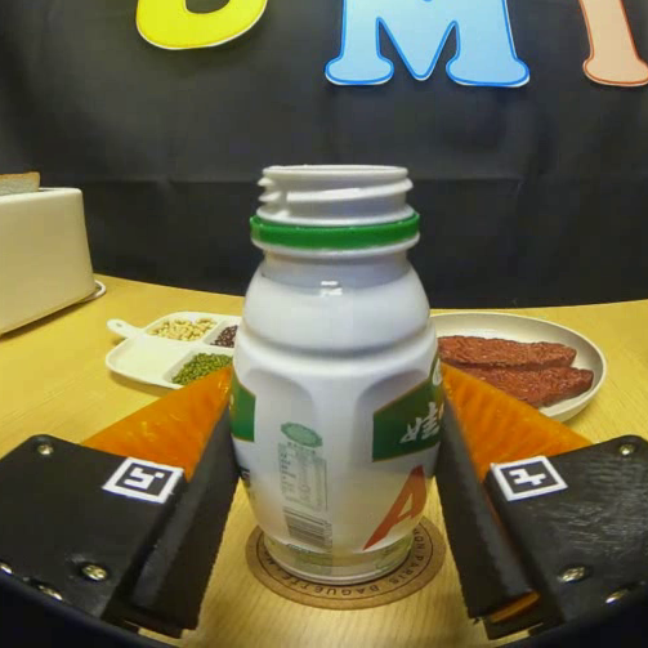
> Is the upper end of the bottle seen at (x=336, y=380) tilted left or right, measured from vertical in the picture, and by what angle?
Left by 1°.
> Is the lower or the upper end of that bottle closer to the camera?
The upper end.
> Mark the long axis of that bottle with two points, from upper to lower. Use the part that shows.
(x=333, y=165) and (x=342, y=584)
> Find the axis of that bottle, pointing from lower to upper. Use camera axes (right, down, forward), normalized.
(-0.02, -0.96, -0.30)
